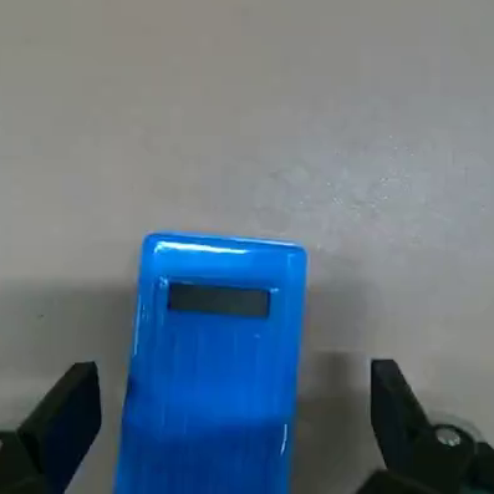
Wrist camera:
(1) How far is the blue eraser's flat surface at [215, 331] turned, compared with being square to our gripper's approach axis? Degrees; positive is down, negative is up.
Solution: -9
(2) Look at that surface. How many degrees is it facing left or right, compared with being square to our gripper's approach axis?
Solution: 3° right
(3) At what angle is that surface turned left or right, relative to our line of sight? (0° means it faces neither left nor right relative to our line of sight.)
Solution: 3° left
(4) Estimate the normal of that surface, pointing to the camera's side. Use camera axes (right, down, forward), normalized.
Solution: x=0.01, y=0.05, z=-1.00
